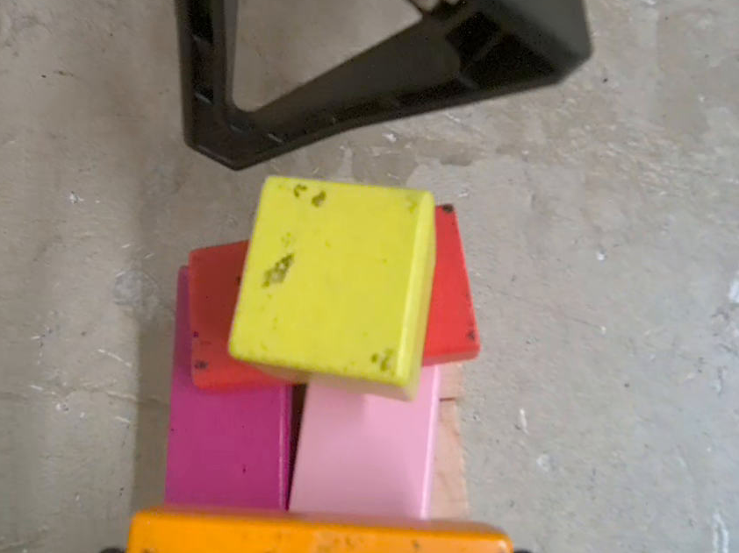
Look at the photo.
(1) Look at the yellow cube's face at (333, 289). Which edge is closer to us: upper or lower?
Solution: the lower edge
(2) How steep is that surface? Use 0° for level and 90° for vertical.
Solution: 2°
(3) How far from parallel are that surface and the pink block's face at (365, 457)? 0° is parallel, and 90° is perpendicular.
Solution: 0°
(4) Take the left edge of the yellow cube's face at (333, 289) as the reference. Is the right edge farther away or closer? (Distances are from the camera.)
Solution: closer
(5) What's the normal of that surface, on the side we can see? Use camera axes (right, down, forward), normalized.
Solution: x=-0.09, y=-0.25, z=-0.96
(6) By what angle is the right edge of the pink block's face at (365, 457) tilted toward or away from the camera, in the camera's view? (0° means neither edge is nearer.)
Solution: toward the camera by 6°
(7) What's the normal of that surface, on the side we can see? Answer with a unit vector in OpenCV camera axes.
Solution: x=-0.09, y=-0.24, z=-0.97
